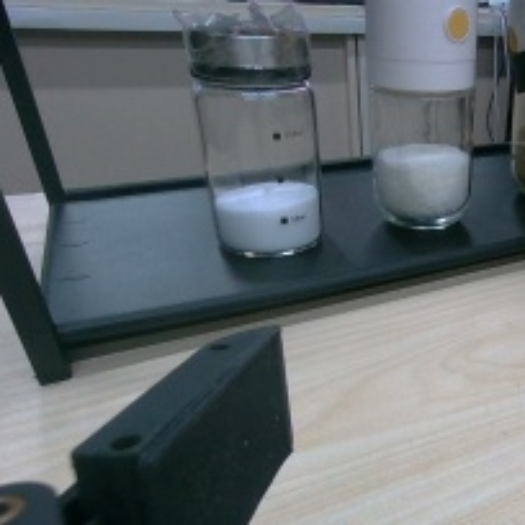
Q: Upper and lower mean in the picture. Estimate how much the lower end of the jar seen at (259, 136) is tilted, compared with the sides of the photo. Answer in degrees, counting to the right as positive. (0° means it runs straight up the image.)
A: 8
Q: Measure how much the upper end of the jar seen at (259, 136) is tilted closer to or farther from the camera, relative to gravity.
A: Farther from the camera by 3 degrees
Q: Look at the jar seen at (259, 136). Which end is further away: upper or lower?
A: The lower end
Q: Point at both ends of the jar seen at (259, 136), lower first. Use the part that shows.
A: (275, 254) and (242, 3)
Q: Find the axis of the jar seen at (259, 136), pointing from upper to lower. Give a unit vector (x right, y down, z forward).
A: [0.12, 0.93, 0.36]
